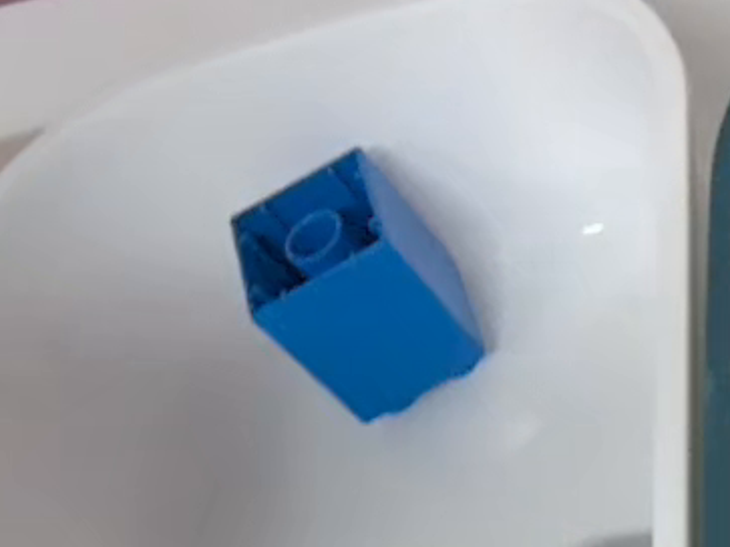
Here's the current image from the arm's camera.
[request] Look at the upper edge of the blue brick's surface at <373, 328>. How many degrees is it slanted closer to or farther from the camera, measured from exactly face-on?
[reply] 42 degrees closer to the camera
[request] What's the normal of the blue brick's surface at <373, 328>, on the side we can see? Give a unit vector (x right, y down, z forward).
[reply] [0.15, 0.64, -0.76]
